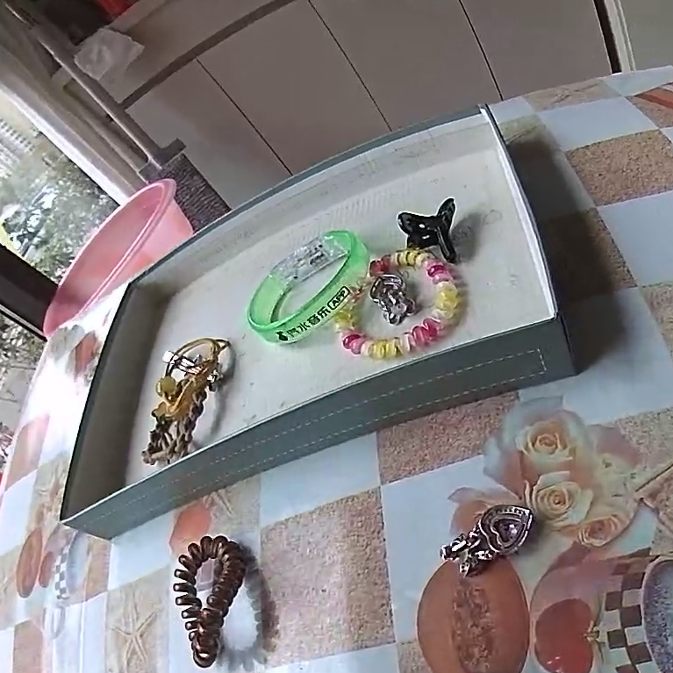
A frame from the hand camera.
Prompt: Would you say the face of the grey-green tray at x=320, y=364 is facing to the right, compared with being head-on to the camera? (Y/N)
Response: N

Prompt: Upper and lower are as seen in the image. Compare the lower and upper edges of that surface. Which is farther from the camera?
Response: the upper edge

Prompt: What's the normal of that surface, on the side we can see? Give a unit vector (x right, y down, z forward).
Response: [-0.51, -0.60, -0.62]

